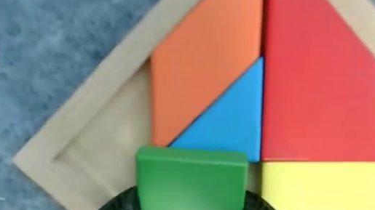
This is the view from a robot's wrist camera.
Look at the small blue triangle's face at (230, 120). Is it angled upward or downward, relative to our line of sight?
down
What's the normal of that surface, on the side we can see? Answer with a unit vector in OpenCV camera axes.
x=0.02, y=0.13, z=-0.99
